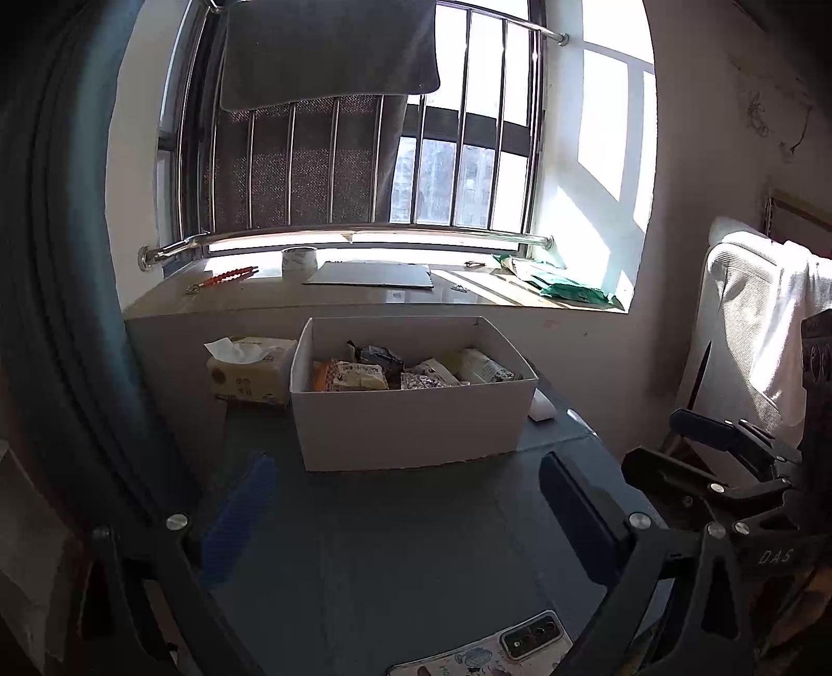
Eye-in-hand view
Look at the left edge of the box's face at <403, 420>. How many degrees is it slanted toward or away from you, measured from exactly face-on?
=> toward by 13 degrees
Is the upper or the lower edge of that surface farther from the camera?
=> lower
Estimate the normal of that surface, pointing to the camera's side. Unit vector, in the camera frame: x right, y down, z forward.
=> (0.21, 0.42, -0.88)
